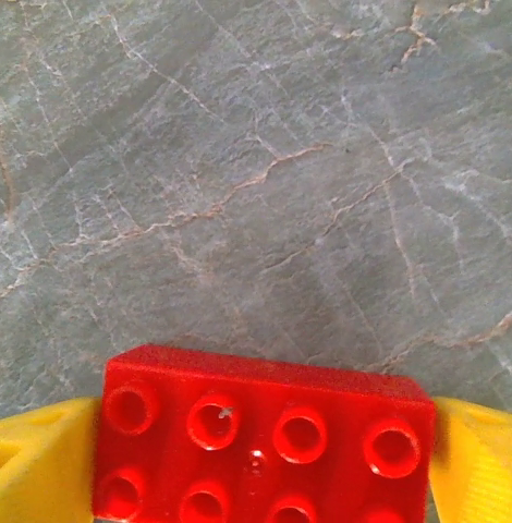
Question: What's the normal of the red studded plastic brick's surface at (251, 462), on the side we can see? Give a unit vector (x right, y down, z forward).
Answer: [-0.11, -0.08, -0.99]

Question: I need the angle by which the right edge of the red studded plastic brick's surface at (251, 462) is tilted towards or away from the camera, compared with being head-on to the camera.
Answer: 7° towards

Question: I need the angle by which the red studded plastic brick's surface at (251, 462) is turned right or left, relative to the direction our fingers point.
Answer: 6° left

